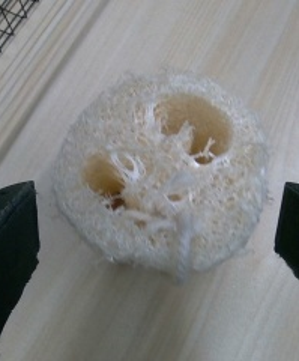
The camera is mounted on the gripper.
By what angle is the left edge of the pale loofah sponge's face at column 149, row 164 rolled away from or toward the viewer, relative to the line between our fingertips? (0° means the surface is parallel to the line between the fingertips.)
away by 6°

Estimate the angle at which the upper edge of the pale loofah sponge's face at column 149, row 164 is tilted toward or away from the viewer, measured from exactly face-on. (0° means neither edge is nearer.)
away by 30°

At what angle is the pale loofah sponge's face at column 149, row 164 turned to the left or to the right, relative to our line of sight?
left by 4°

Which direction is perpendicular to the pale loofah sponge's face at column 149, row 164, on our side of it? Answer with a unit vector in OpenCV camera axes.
(-0.06, -0.45, -0.89)

